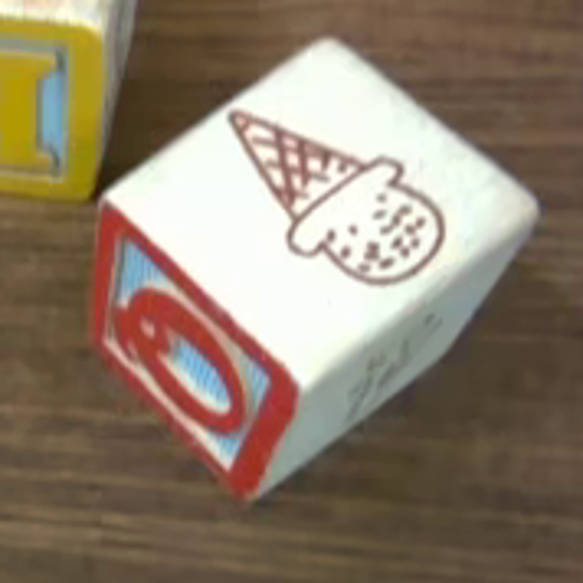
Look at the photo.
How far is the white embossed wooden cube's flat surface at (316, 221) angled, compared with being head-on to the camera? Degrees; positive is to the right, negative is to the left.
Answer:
12
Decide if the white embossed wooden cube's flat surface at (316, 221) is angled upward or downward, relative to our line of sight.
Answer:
up
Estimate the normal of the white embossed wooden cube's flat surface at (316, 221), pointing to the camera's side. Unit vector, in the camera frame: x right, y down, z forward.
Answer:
[0.16, -0.52, -0.84]
